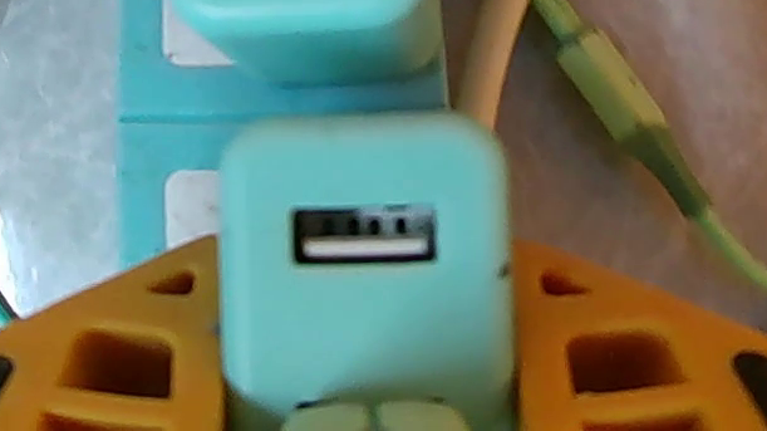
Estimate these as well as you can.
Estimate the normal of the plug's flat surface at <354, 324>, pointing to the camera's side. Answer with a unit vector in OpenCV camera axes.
[-0.03, 0.02, -1.00]
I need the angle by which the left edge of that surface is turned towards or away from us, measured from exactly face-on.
4° away
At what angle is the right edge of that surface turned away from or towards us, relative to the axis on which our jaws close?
4° towards
